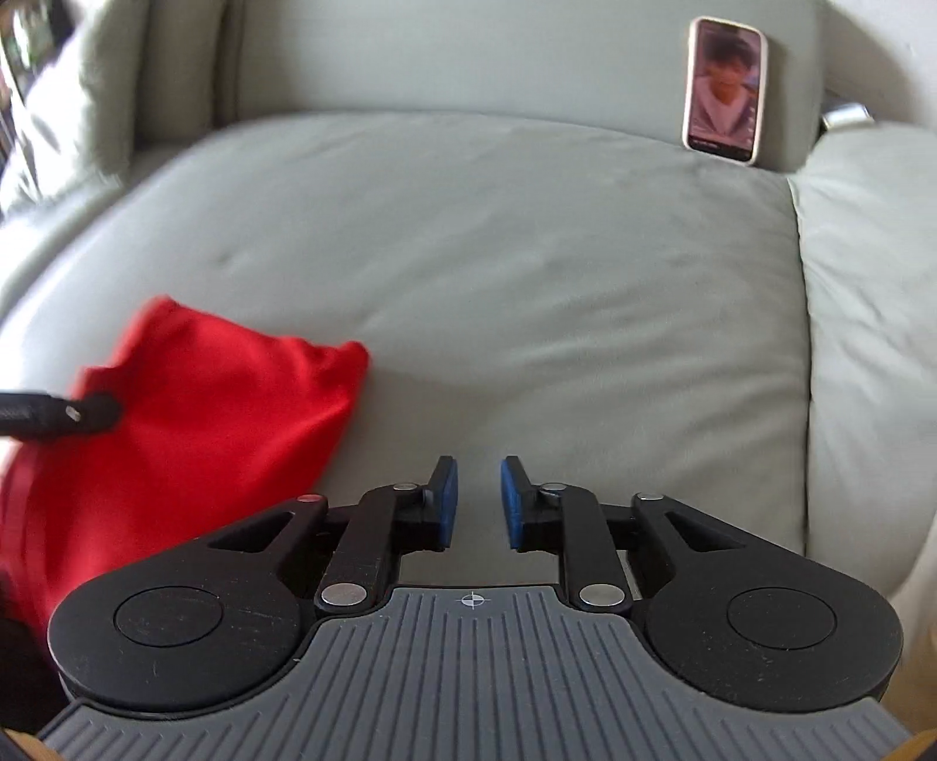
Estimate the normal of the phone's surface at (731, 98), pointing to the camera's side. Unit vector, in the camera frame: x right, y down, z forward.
x=-0.45, y=0.46, z=-0.77

